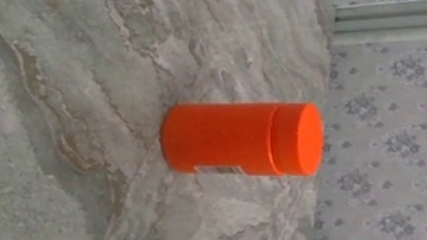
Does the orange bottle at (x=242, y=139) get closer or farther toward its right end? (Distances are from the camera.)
closer
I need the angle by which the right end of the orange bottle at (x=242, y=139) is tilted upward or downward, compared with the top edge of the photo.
downward by 2°
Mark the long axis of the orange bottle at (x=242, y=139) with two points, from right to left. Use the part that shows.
(x=323, y=141) and (x=159, y=137)
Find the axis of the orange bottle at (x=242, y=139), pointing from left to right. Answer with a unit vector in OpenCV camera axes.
x=0.87, y=0.00, z=-0.49
